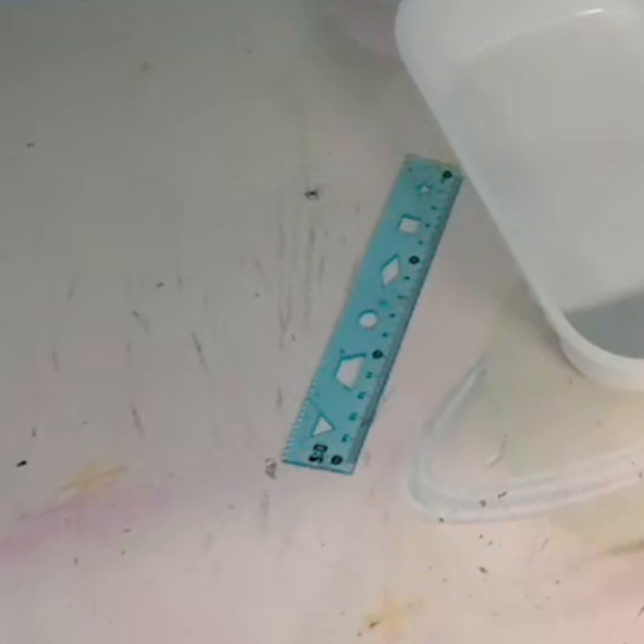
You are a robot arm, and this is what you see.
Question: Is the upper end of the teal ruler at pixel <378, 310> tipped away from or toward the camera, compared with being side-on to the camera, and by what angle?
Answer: 21° away from the camera.

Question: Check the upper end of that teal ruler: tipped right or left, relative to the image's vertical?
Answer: Right.

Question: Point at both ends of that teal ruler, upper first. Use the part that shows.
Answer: <436, 161> and <315, 471>

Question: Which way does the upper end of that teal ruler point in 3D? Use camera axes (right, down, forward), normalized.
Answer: [0.32, -0.89, 0.33]

